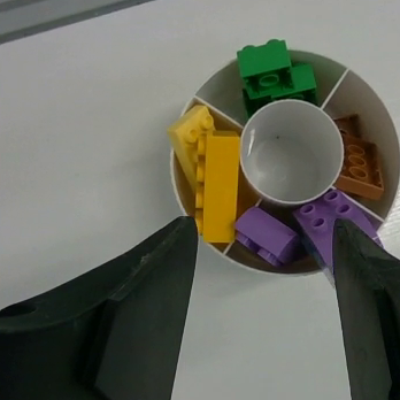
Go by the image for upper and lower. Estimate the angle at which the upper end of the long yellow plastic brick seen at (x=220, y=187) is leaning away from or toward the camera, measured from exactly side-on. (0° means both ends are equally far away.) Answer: 9 degrees toward
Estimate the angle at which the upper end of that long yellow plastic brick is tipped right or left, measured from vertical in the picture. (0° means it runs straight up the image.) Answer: 3 degrees right
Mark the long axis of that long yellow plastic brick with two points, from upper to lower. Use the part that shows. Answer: (x=223, y=132) and (x=217, y=243)
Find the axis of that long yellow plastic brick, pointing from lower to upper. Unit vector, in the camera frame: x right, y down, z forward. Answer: x=0.04, y=-0.98, z=-0.18
